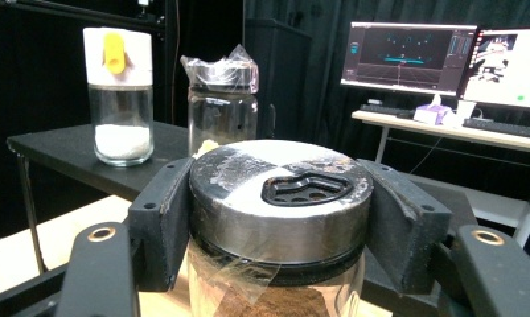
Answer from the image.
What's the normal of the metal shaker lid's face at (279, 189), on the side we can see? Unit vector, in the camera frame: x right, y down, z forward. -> x=0.04, y=-0.91, z=-0.42
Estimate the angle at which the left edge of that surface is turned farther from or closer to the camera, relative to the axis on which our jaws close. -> closer to the camera by 1 deg
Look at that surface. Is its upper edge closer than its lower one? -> no
